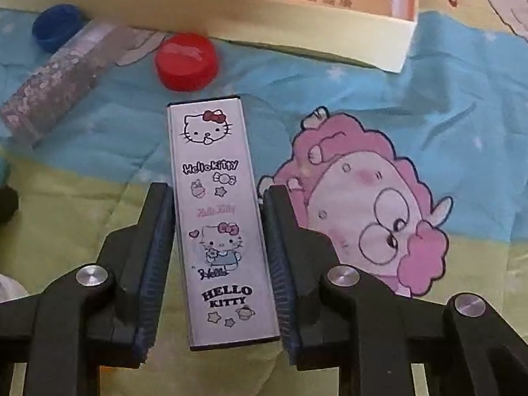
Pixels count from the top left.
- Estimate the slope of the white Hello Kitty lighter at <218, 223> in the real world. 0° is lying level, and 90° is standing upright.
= 6 degrees
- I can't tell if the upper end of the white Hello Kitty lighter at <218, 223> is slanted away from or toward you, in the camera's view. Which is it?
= Away
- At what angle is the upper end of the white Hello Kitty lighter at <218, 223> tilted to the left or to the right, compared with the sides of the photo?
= Left by 8 degrees
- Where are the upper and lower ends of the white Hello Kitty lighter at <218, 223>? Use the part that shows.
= <203, 100> and <235, 345>
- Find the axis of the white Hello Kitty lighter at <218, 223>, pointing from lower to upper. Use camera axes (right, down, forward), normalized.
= x=-0.17, y=-0.93, z=0.31
